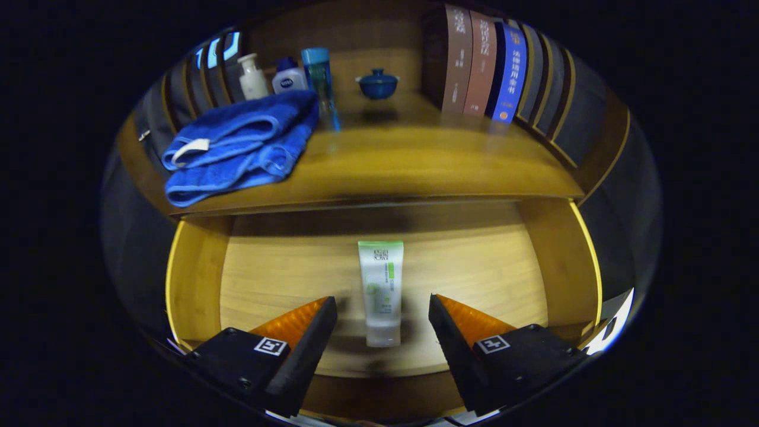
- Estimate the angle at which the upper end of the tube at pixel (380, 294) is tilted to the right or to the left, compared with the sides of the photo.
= 5 deg left
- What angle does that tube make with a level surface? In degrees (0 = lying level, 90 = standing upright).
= 1 deg
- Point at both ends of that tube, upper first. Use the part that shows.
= (376, 240) and (386, 346)
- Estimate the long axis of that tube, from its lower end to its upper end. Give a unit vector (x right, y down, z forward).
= [-0.07, -0.87, 0.49]
